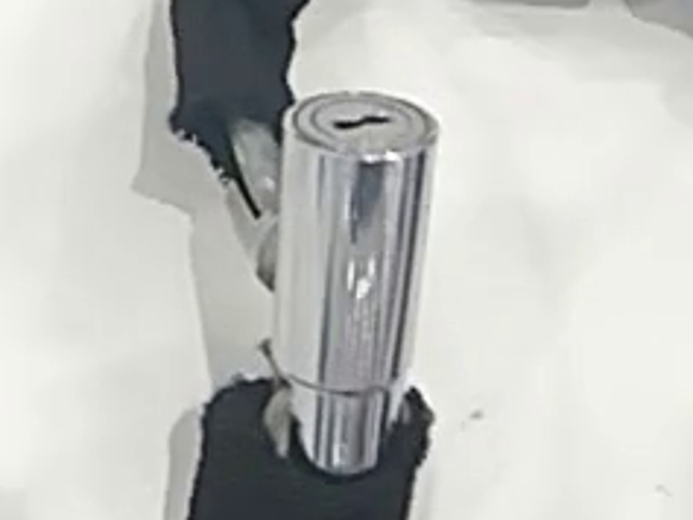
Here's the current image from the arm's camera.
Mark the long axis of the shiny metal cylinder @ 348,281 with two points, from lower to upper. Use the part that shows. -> 337,470 and 358,95
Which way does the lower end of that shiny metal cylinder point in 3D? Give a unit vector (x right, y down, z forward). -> [-0.05, 0.92, 0.40]
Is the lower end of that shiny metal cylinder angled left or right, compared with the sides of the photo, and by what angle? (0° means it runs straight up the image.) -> 3° left
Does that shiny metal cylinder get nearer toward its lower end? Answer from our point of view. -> nope
